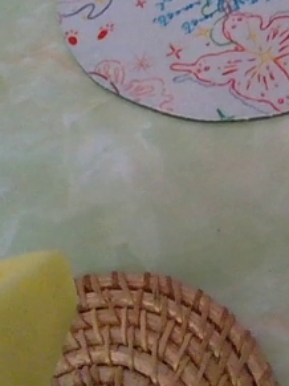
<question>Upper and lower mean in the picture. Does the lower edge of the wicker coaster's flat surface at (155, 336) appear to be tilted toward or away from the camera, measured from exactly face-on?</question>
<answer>toward</answer>
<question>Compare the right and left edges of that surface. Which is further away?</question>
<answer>the left edge</answer>
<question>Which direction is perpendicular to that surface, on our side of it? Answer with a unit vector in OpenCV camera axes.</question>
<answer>(-0.32, -0.45, -0.83)</answer>
